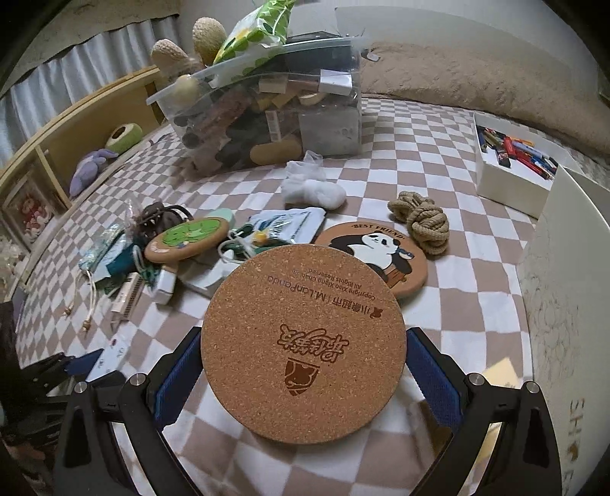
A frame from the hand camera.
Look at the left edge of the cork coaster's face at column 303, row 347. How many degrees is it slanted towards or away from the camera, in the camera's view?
2° towards the camera

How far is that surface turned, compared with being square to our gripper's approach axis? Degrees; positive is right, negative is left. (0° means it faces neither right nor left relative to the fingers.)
4

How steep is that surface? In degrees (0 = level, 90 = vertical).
24°

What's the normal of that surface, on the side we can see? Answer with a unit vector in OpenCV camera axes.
(0.04, -0.41, -0.91)

